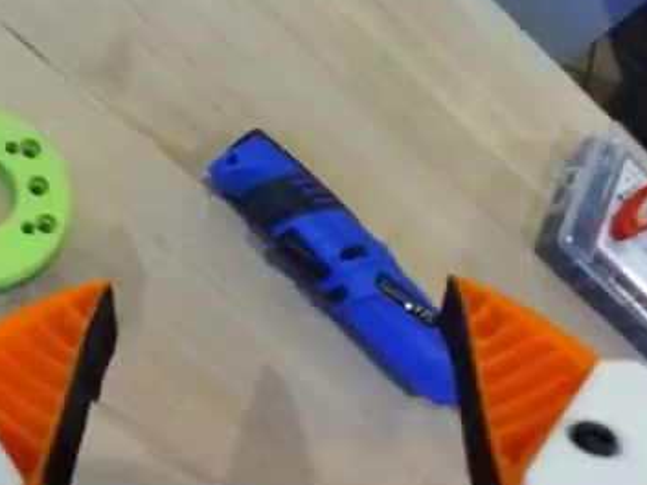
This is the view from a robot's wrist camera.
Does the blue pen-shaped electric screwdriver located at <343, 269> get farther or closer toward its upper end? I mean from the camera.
closer
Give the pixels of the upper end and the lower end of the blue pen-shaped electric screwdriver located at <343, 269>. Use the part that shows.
<232, 145> and <459, 399>
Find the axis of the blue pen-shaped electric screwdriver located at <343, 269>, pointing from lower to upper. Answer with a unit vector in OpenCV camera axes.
[-0.66, -0.74, -0.11]
